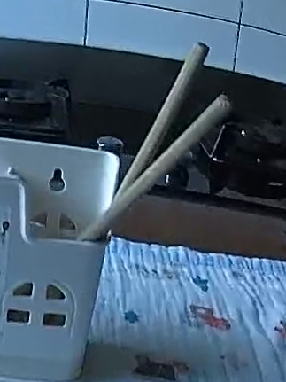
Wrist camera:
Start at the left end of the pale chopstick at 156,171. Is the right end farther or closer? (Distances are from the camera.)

closer

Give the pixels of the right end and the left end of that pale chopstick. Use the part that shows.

227,99 and 82,242

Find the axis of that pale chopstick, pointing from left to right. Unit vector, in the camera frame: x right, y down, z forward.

[0.58, -0.55, -0.60]

